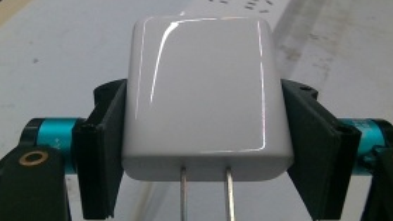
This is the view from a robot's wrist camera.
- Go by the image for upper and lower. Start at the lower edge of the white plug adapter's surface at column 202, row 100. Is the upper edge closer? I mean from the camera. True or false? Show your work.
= Normal (right, down, forward): [0.01, -0.47, -0.88]
Result: False
